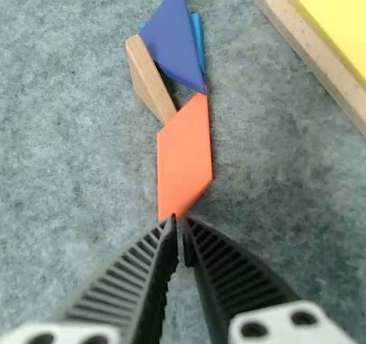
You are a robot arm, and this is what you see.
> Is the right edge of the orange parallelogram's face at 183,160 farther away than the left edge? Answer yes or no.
No
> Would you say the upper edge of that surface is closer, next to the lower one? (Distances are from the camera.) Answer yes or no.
No
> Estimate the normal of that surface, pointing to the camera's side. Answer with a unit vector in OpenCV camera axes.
x=-0.19, y=-0.25, z=-0.95
